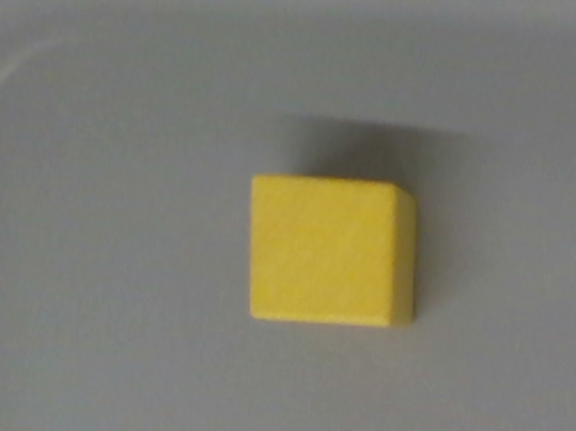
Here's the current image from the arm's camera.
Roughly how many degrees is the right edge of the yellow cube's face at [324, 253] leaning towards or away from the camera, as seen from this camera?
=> 11° towards
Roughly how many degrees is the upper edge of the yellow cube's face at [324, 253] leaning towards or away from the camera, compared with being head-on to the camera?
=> 4° away
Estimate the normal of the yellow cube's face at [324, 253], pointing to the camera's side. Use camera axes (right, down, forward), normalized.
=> (-0.22, -0.09, -0.97)
